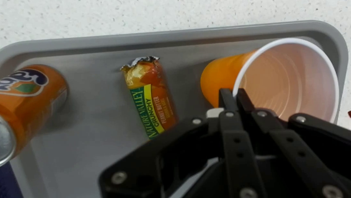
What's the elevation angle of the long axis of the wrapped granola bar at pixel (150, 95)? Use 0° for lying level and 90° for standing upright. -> 6°
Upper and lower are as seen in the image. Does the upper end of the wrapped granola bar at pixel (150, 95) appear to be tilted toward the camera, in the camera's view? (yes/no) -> yes
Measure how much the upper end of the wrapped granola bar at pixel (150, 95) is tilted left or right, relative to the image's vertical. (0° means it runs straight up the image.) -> 20° left
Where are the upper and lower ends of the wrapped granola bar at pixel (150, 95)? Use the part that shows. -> (137, 57) and (164, 133)
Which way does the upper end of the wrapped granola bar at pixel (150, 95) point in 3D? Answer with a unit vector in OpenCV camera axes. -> [-0.31, -0.92, -0.26]
